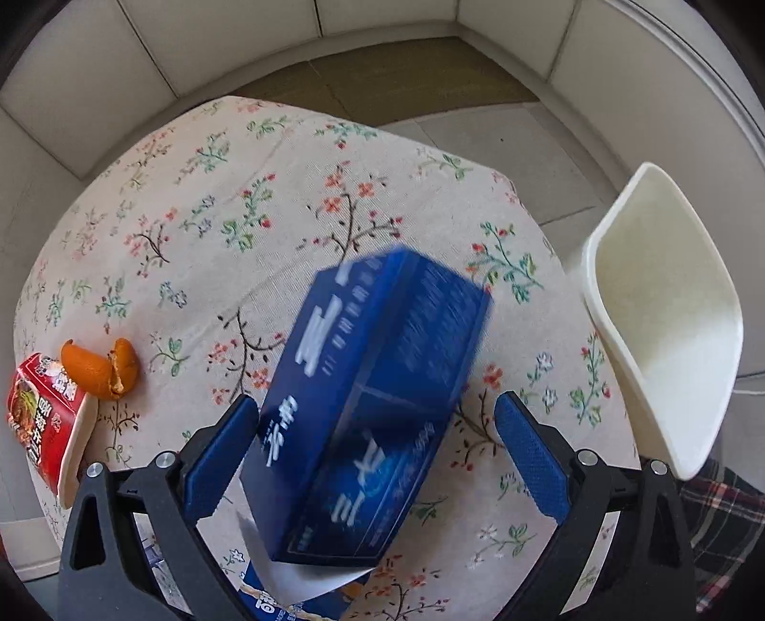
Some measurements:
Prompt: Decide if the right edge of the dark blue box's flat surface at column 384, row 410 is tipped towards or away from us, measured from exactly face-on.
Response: Away.

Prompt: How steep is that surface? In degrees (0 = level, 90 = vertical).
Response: 27°.

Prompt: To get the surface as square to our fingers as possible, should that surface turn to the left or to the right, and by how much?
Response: Turn it left by 23°.

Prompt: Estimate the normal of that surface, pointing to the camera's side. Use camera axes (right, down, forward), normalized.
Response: [0.40, -0.05, -0.92]

